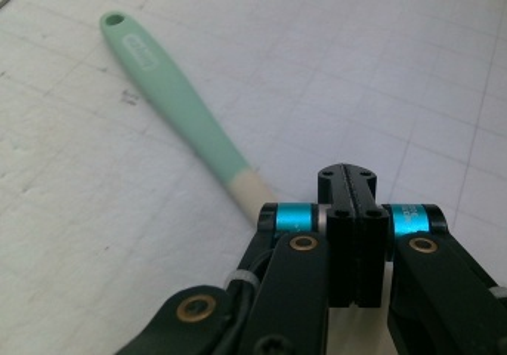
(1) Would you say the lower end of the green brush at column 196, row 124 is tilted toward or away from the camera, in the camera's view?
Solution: toward the camera
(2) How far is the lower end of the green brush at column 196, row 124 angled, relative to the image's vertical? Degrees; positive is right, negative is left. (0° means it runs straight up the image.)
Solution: 39
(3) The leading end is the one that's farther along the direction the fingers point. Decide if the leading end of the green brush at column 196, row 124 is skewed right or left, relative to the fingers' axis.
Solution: left
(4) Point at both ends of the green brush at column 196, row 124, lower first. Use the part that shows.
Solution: column 267, row 212 and column 106, row 13
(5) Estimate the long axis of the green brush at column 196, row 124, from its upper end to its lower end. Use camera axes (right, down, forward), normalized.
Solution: (0.57, 0.70, -0.42)
